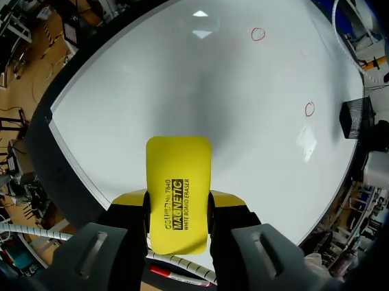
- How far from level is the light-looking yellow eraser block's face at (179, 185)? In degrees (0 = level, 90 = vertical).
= 11 degrees
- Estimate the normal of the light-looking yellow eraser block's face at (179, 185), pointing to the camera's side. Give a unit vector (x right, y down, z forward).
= [0.02, -0.09, -1.00]
